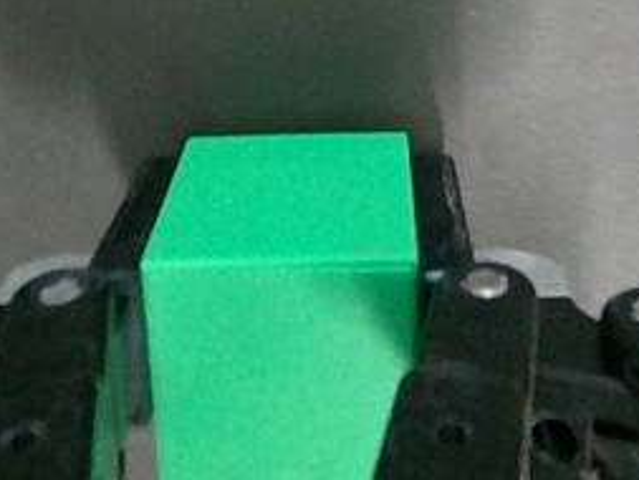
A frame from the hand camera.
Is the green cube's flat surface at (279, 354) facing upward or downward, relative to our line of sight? Down
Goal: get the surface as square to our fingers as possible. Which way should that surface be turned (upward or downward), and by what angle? Turn it up by 5°
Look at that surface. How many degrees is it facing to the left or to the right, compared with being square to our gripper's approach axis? Right by 2°
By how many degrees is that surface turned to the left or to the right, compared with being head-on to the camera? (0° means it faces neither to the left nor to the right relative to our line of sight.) Left by 3°
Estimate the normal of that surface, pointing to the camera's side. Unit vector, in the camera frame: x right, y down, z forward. (-0.01, 0.50, -0.87)
